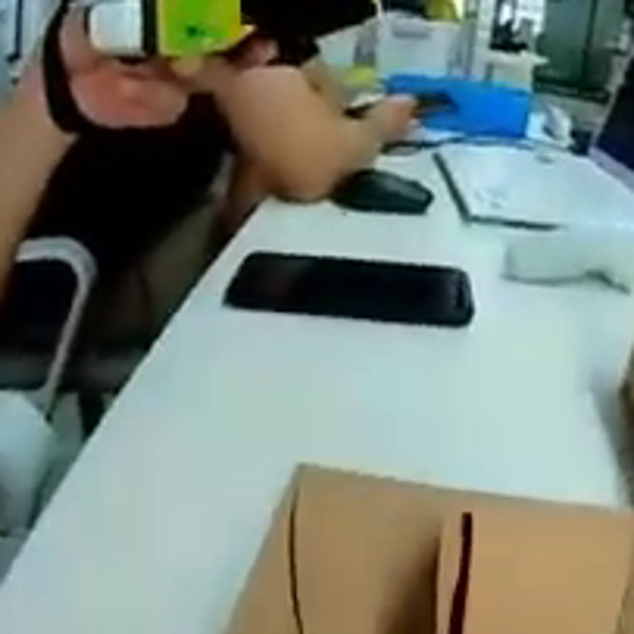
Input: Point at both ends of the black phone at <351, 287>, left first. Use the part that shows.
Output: <228, 276> and <474, 300>
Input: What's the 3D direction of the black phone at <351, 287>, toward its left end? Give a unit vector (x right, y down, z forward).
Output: [-0.98, -0.10, 0.15]
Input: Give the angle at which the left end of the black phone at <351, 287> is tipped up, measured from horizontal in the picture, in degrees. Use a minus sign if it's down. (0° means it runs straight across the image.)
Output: 6
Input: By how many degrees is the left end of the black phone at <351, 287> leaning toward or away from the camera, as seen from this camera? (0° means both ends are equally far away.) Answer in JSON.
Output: {"direction": "away", "degrees": 6}
